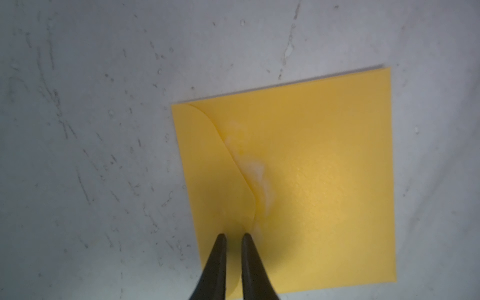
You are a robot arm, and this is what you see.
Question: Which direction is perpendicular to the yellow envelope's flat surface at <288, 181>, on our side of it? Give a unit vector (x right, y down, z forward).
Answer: (-0.02, 0.13, -0.99)

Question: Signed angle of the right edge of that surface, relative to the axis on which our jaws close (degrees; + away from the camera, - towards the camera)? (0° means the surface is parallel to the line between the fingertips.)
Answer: -2

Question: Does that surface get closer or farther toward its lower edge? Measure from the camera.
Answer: Farther

